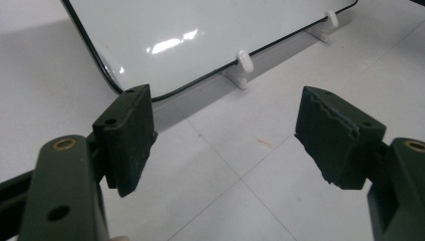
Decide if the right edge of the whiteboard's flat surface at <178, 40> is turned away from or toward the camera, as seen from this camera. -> Away.
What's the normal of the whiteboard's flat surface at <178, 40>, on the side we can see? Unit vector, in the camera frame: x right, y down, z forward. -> [0.52, -0.02, -0.85]
